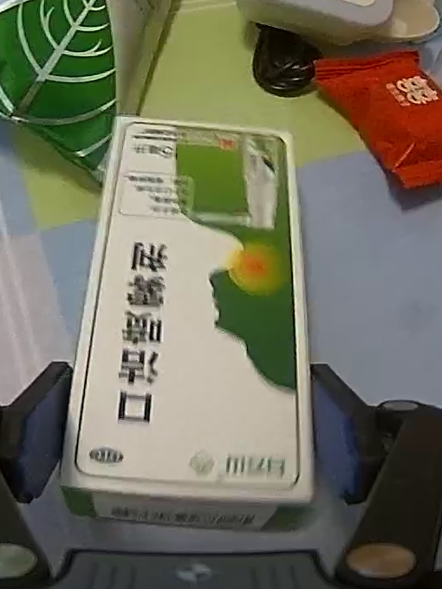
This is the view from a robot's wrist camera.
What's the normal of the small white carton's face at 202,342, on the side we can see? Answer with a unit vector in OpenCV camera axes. x=0.13, y=-0.52, z=-0.85
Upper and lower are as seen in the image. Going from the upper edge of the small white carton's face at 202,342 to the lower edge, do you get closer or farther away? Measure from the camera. Closer.
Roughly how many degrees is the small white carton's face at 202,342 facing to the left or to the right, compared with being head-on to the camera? 7 degrees to the right.
